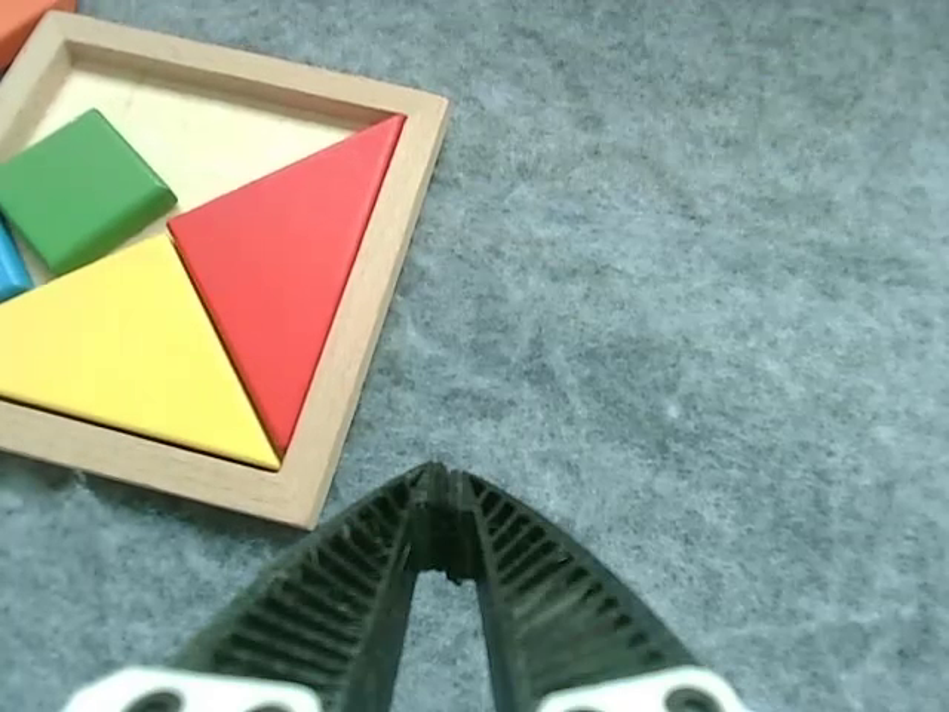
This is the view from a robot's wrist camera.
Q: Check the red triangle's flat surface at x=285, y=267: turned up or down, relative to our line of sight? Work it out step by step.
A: Normal (right, down, forward): [0.03, -0.35, -0.94]
Result: Up.
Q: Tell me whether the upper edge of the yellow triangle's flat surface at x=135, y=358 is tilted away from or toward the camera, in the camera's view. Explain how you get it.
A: Normal (right, down, forward): [0.01, -0.34, -0.94]
Result: Away.
